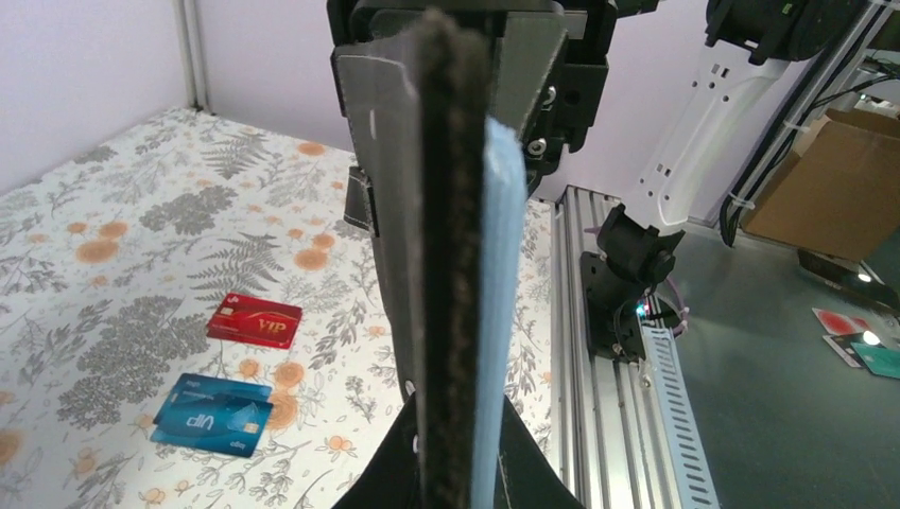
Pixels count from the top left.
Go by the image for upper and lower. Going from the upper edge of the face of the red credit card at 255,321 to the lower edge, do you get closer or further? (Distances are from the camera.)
Closer
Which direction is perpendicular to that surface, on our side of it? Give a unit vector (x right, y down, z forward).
x=0.19, y=-0.76, z=-0.63
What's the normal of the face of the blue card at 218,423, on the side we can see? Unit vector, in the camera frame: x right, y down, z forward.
x=0.19, y=-0.76, z=-0.62
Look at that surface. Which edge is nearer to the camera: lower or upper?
The lower edge
